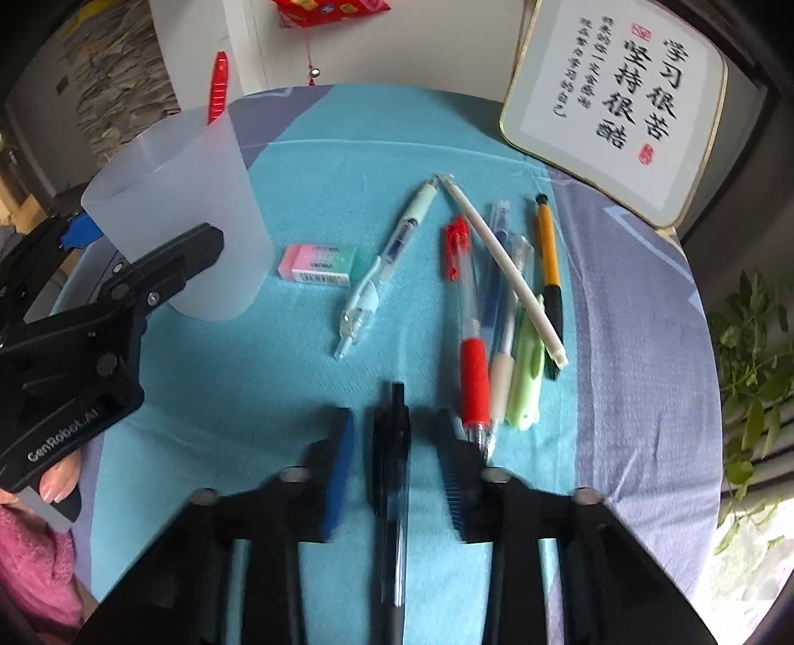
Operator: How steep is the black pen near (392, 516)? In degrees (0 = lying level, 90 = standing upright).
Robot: 3 degrees.
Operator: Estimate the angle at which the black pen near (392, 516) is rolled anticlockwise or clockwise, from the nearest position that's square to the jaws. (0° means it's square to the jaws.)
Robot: Anticlockwise by 1 degree.
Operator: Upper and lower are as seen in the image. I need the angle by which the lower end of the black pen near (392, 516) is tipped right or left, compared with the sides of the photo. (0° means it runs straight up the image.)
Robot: Right by 1 degree.
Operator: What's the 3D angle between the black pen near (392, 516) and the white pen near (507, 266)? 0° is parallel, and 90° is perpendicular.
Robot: 17 degrees.
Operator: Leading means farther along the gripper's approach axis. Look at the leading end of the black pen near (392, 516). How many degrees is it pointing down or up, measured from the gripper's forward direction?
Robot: Up by 53 degrees.
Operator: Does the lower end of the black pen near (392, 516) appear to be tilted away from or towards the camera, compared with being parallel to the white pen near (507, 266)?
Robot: Away from the camera.
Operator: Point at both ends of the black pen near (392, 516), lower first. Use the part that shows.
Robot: (393, 644) and (391, 383)
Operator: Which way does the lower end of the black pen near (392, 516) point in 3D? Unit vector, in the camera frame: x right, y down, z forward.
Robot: [0.01, 0.90, -0.43]
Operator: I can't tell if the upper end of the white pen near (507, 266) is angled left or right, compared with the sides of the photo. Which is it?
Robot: Left.
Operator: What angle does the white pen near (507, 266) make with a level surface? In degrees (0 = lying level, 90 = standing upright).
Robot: 6 degrees.
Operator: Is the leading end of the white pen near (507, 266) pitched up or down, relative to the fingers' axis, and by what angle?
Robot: Up by 43 degrees.
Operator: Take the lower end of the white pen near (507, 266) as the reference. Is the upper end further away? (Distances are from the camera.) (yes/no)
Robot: Yes.
